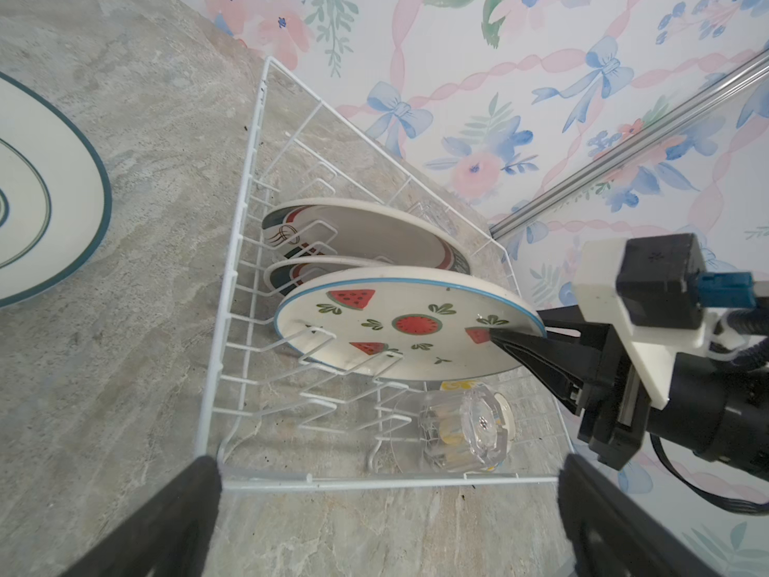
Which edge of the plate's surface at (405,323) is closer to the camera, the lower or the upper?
Upper.
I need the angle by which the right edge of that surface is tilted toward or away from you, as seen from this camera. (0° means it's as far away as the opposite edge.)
2 degrees toward.
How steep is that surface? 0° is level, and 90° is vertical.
85 degrees.
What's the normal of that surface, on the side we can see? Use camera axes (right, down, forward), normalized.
(-0.05, 0.84, -0.54)
